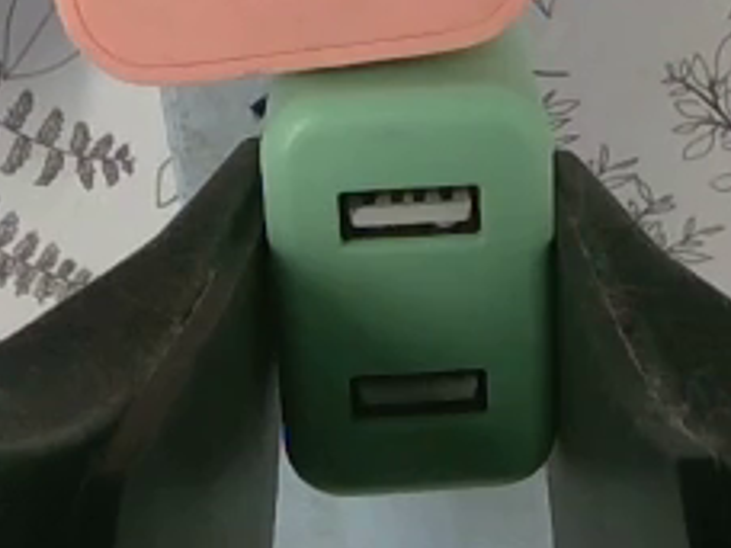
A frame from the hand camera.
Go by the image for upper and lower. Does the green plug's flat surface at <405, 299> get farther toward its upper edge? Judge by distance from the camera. Nope
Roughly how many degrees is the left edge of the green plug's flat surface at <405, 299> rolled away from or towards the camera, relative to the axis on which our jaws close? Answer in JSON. {"direction": "towards", "degrees": 2}
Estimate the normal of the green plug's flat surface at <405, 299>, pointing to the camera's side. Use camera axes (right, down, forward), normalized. (-0.01, 0.45, -0.89)
